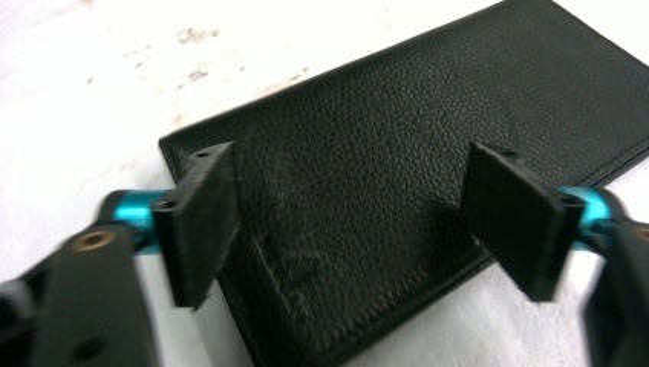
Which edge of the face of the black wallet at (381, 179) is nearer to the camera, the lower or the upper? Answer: Lower.
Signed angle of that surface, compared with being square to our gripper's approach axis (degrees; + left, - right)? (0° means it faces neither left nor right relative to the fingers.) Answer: 0
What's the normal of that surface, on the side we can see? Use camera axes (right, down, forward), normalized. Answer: [0.00, -0.45, -0.89]
